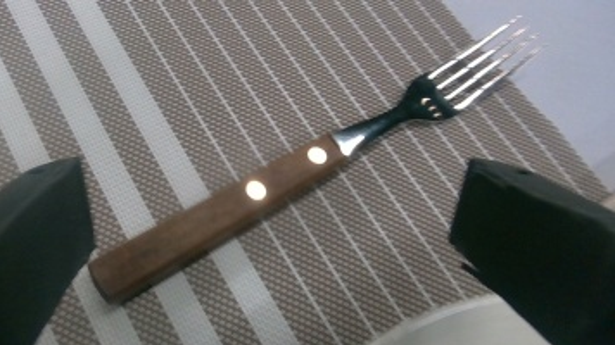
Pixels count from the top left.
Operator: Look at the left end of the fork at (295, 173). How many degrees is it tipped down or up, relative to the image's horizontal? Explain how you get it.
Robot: Ends: left (97, 286); right (535, 36)
Result: 30° down
